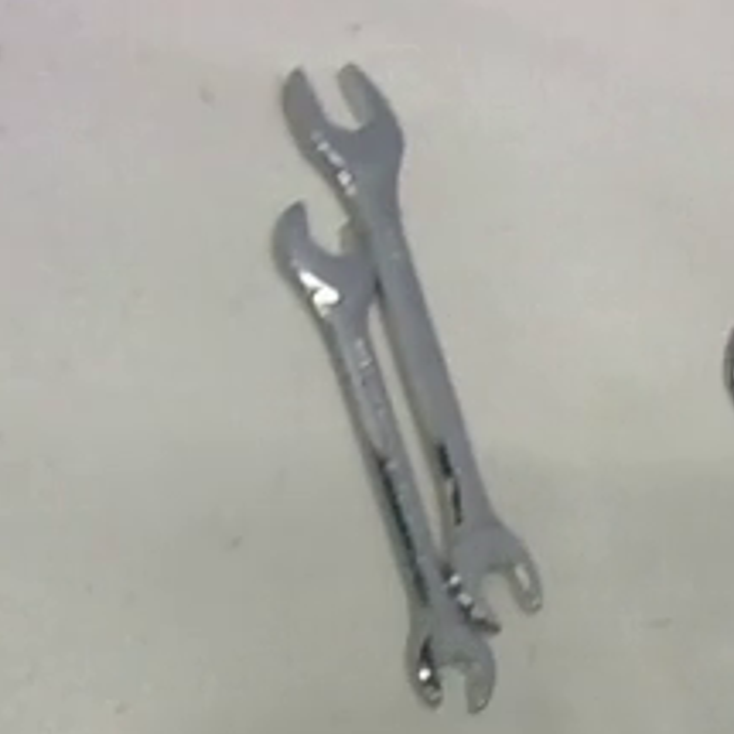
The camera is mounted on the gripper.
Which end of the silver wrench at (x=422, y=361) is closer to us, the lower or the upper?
the lower end
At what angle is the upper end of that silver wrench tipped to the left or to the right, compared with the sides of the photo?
17 deg to the left
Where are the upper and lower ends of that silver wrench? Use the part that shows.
(x=330, y=63) and (x=503, y=619)
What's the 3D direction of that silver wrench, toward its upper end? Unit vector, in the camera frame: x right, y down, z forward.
x=-0.25, y=-0.90, z=0.34
